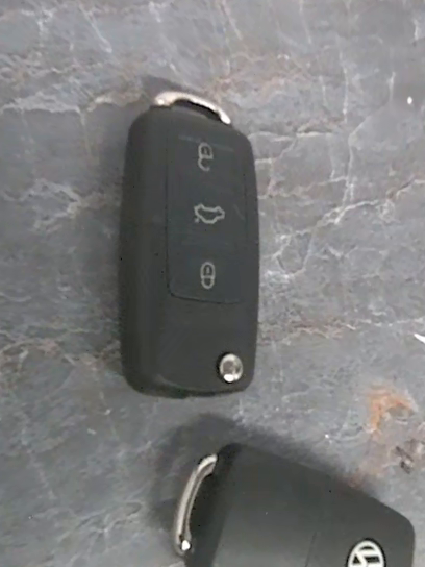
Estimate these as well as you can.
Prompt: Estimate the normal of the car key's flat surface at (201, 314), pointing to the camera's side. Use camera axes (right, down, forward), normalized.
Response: [0.43, -0.13, -0.89]

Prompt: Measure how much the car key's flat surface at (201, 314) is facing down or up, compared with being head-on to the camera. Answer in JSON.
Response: {"direction": "up", "degrees": 6}

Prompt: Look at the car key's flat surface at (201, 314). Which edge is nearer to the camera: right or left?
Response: the left edge

